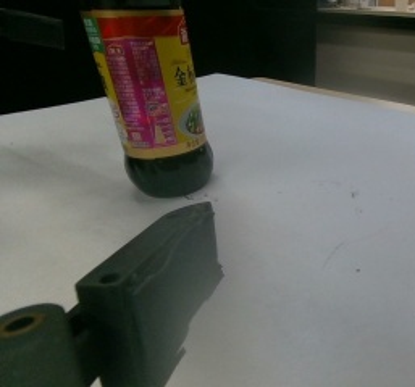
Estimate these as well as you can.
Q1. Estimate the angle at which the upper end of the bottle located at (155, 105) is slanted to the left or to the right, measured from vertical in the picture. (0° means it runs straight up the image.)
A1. 14 deg left

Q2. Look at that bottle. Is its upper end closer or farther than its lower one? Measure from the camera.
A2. closer

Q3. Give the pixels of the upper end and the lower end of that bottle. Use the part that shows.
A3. (129, 0) and (177, 196)

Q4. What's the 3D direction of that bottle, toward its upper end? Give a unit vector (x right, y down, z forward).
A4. x=-0.17, y=-0.90, z=-0.41

